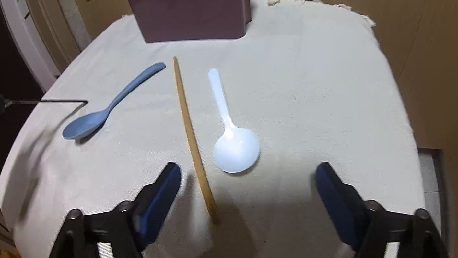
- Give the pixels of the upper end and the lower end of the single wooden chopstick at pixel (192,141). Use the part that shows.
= (174,56) and (217,223)
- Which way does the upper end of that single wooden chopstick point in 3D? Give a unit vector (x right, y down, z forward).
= (-0.31, -0.74, 0.59)
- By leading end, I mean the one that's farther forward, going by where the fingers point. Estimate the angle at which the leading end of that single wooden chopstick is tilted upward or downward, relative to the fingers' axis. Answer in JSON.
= {"direction": "up", "degrees": 32}
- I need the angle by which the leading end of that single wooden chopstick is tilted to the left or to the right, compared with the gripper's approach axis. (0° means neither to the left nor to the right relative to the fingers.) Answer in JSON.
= {"direction": "left", "degrees": 25}
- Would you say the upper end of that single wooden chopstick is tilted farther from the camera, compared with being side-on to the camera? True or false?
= True
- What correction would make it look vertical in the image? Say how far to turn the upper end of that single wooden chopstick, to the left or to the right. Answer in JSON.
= {"turn": "right", "degrees": 14}
